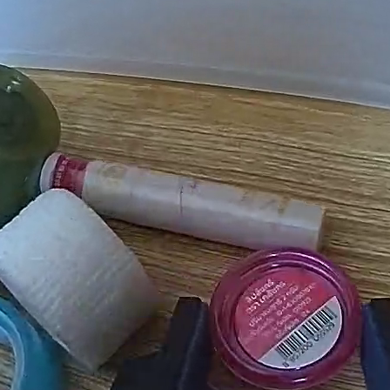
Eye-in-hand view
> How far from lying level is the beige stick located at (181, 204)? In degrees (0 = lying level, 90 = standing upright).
1 deg
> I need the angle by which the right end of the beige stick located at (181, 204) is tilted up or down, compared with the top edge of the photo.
down by 13 deg
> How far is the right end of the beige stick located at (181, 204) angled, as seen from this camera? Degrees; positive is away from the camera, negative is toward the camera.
-22
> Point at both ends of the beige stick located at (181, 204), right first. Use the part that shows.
(323, 236) and (41, 171)
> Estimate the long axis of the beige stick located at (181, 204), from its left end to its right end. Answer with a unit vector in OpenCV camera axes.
x=0.92, y=0.20, z=-0.32
